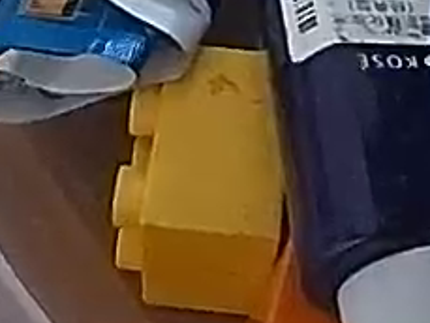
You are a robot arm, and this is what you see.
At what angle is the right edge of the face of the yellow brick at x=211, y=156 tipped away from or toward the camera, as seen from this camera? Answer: 1° away from the camera.
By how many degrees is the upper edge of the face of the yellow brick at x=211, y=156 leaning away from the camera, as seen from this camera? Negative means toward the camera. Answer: 27
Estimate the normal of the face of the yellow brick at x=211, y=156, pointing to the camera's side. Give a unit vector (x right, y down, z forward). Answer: x=0.03, y=-0.45, z=-0.90
